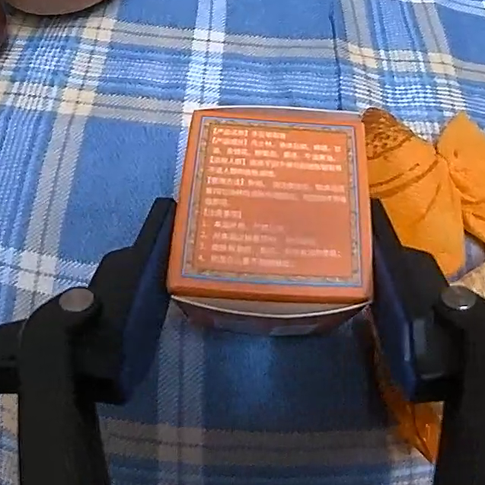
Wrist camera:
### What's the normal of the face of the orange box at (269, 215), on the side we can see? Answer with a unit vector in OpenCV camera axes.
(0.01, -0.30, -0.95)

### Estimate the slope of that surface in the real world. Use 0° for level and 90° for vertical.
4 deg

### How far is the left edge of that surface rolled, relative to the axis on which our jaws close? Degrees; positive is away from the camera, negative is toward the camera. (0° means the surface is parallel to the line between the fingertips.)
-3

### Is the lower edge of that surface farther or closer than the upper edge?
closer

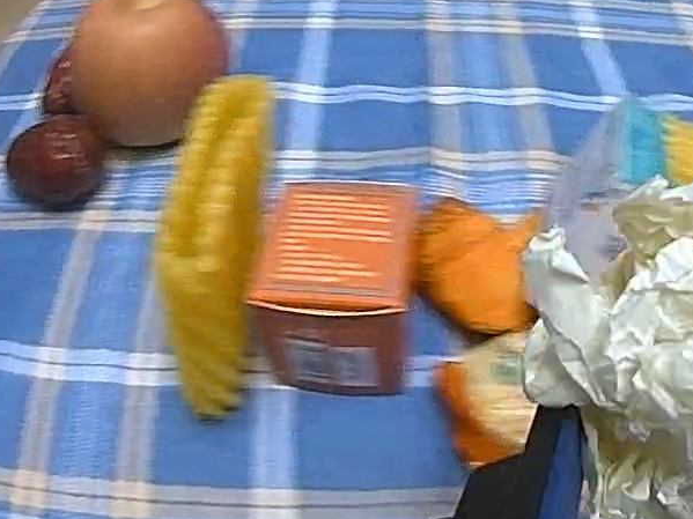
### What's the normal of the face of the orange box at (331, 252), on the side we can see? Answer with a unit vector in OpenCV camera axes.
(-0.09, -0.64, -0.76)

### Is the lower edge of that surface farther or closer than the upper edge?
closer

